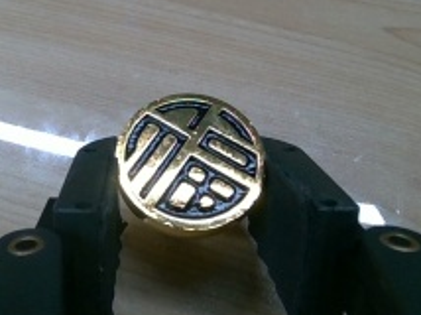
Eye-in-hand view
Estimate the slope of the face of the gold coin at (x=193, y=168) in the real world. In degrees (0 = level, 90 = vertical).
4°

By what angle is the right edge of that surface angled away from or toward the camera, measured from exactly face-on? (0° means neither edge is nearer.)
2° away

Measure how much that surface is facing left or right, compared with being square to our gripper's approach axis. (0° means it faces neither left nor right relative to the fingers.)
6° left

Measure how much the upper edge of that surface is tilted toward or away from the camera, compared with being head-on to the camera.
22° away

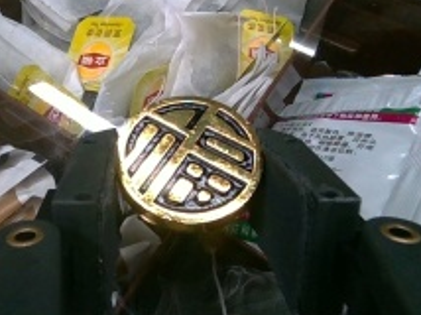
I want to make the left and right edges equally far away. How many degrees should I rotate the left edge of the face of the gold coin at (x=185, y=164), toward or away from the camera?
0°

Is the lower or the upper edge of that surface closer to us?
lower

